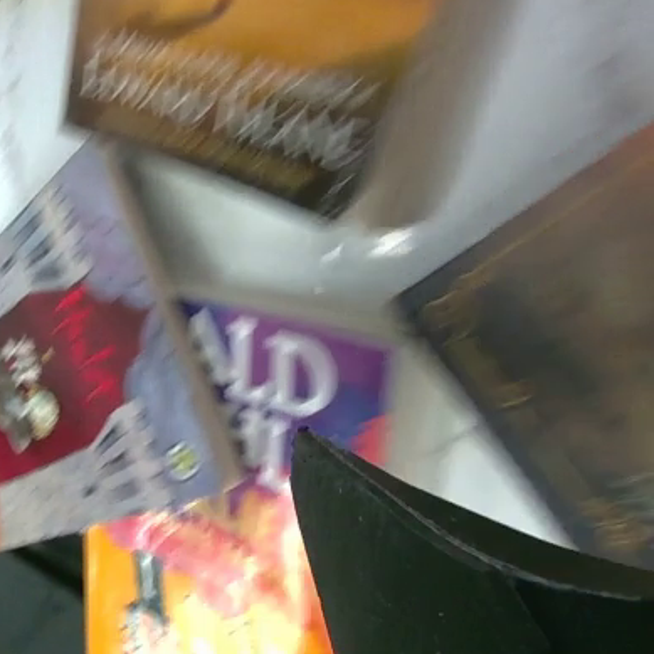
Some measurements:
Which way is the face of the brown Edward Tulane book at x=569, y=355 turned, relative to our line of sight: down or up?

down

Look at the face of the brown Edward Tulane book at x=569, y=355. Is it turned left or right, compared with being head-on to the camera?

left

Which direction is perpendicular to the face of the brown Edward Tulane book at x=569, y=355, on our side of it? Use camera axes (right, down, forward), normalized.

(-0.42, 0.17, -0.89)

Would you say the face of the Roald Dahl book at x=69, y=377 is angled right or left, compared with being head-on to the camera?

left

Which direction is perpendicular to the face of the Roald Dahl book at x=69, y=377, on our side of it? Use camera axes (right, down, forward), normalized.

(-0.51, 0.14, -0.85)

